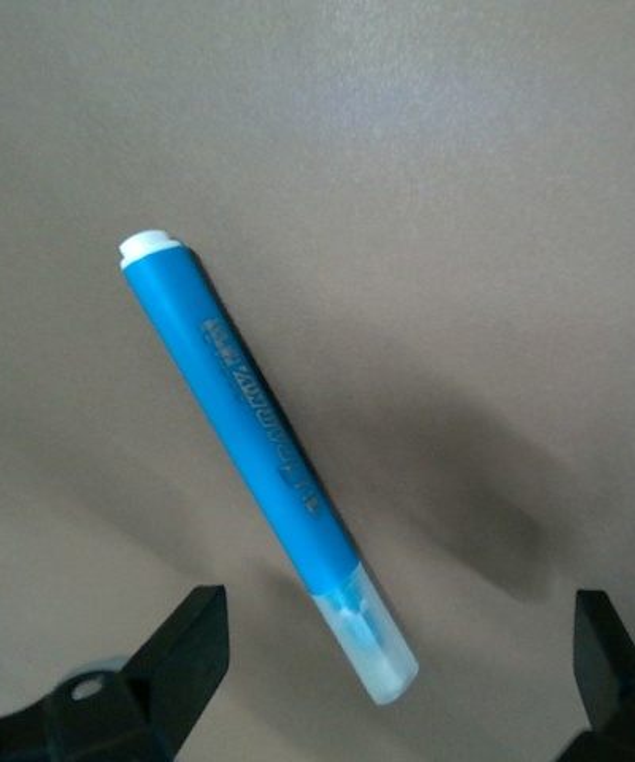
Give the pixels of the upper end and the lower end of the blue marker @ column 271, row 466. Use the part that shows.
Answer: column 140, row 233 and column 400, row 694
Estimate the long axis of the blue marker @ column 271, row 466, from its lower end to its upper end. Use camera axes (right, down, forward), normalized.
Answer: [-0.46, -0.88, -0.09]
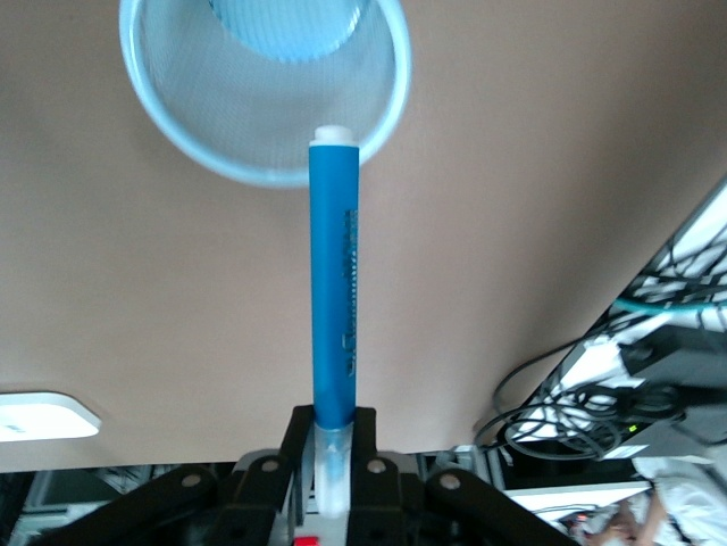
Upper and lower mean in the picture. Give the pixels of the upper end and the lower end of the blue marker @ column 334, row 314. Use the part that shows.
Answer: column 337, row 126 and column 332, row 517
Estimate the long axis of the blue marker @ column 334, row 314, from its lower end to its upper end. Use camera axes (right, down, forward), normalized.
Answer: [0.03, -0.97, -0.26]
